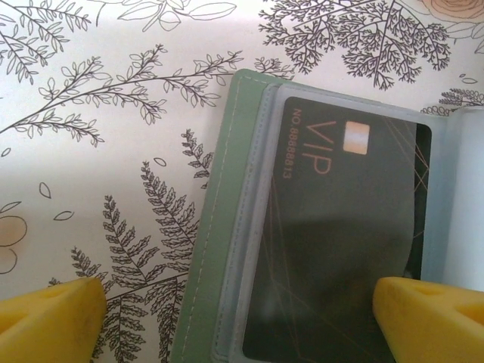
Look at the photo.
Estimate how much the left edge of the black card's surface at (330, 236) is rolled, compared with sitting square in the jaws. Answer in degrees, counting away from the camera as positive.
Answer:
-3
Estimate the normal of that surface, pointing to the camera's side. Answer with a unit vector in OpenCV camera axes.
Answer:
[0.03, -0.19, -0.98]
